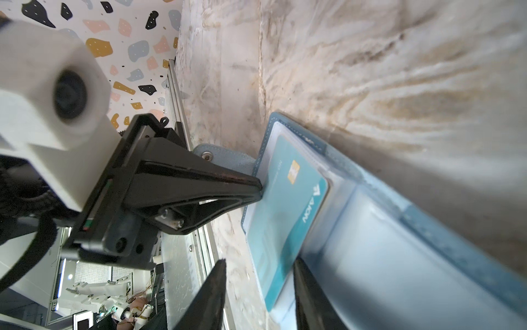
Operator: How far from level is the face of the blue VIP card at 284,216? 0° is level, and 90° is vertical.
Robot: 12°.
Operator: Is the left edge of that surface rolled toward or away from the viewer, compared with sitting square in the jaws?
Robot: Away.
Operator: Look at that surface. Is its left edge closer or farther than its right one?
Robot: Farther.
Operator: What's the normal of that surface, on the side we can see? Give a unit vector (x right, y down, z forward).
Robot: x=-0.89, y=-0.12, z=-0.44
